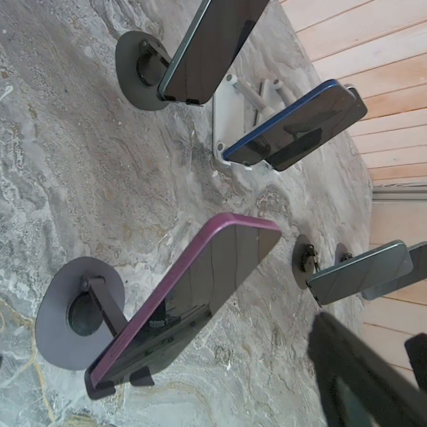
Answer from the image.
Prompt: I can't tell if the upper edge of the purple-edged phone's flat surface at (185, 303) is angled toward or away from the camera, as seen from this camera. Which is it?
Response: Toward the camera.

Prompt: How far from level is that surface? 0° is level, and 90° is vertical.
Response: 42°.

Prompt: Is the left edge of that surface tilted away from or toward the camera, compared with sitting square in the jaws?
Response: Toward the camera.

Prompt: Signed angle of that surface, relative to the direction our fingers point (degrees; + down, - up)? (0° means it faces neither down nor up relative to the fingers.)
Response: 13

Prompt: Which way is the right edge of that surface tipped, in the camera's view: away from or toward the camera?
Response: Away from the camera.

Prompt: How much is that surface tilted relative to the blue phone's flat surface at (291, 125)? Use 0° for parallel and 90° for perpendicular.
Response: 23°.

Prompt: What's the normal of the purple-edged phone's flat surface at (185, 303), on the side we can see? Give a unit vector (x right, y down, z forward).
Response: [0.54, 0.68, -0.49]

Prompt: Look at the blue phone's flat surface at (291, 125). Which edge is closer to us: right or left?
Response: The left edge.

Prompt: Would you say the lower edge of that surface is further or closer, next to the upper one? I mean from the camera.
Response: Further.

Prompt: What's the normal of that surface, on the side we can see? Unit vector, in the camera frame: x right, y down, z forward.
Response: [0.29, 0.92, -0.27]

